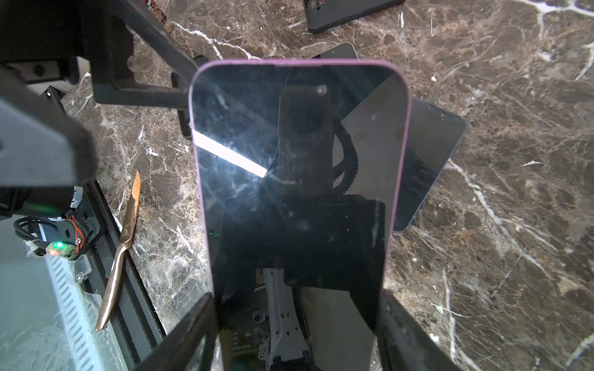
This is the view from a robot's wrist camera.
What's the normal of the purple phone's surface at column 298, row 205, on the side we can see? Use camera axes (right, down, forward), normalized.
(-0.02, 0.29, -0.96)
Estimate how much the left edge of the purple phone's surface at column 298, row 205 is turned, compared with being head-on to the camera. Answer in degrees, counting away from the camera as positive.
1
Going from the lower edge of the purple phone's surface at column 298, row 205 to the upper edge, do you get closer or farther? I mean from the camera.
closer
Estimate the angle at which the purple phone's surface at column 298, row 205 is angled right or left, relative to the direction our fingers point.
left by 2°
